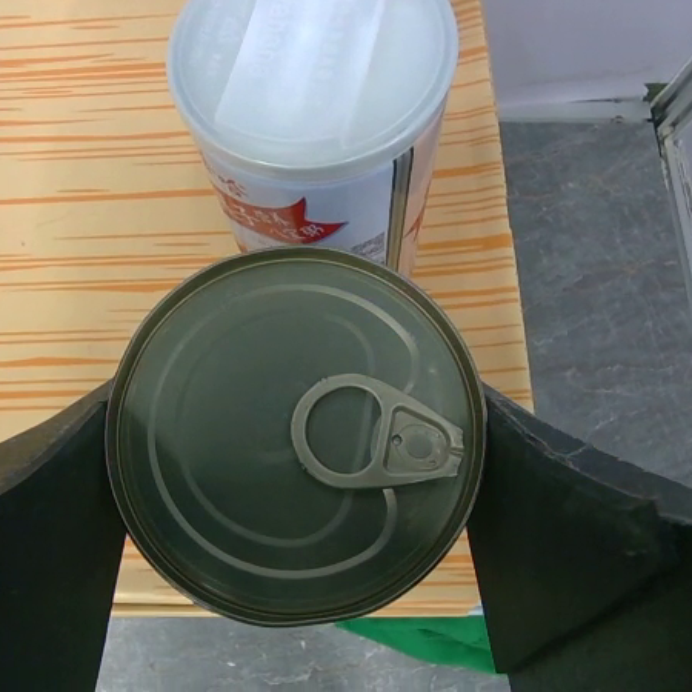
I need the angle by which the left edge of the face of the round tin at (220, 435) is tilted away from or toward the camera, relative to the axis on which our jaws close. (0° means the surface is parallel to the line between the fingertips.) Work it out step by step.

Normal (right, down, forward): (0.03, -0.26, -0.97)
Line between the fingertips: (1.00, 0.00, 0.08)
Result: away from the camera by 3°

